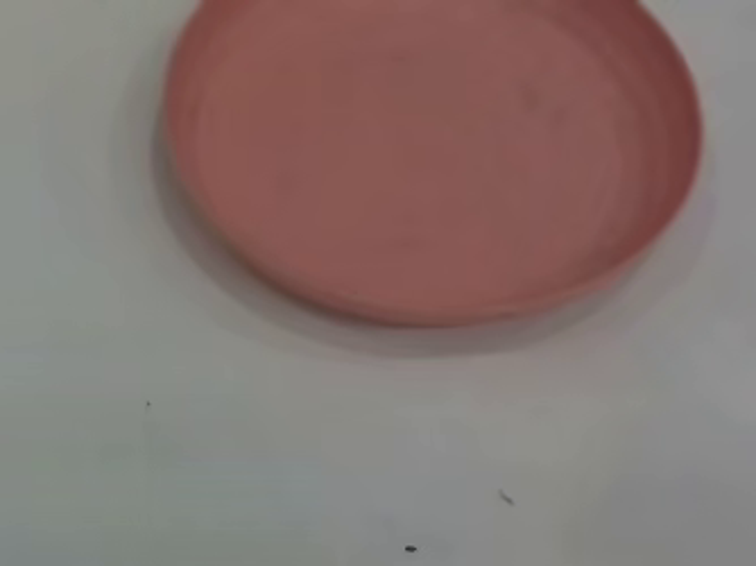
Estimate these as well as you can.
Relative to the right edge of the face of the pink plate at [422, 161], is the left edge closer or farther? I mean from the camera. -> closer
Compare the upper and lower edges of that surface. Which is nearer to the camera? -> the lower edge
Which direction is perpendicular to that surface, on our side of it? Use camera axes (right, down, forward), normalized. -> [0.16, -0.59, -0.80]
